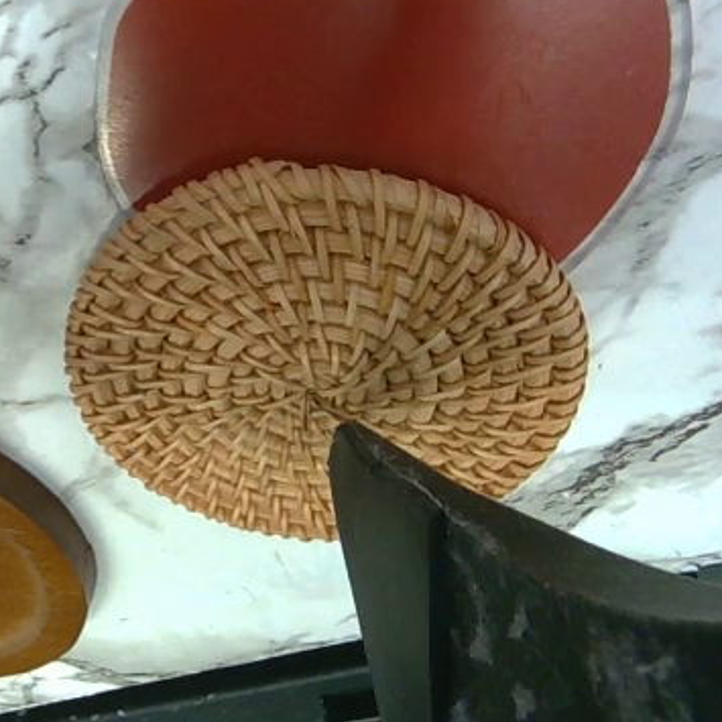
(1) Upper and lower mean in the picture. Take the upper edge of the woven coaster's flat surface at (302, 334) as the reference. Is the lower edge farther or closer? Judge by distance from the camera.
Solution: farther
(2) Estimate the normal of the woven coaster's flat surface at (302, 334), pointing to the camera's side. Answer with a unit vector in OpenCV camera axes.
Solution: [0.04, 0.61, -0.79]
